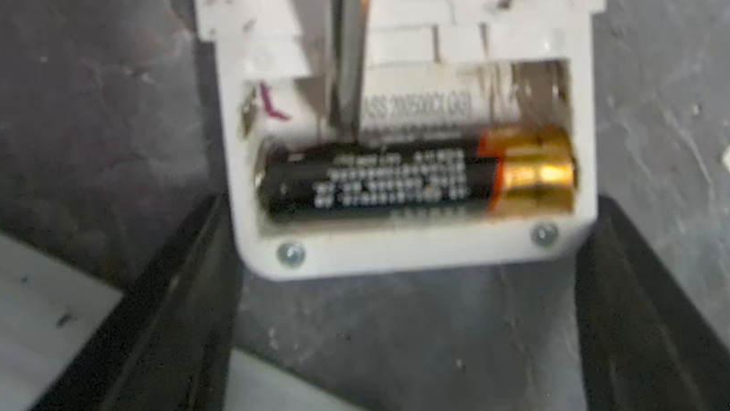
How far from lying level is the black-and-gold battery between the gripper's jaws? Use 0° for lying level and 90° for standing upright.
1 degree

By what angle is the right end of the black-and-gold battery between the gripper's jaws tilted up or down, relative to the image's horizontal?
Up by 1 degree

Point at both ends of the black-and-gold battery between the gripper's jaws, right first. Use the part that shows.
(576, 174) and (258, 182)

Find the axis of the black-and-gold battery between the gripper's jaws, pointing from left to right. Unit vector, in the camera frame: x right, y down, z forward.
(1.00, -0.01, -0.07)

